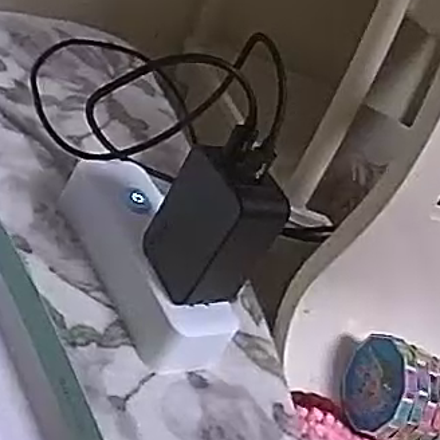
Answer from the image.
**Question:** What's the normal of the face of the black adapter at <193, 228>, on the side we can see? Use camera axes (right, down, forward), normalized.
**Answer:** x=-0.68, y=0.06, z=-0.73

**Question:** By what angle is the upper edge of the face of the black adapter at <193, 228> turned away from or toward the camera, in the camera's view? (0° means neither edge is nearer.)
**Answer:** Toward the camera by 5°

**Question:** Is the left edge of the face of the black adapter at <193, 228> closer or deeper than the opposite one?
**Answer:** Deeper

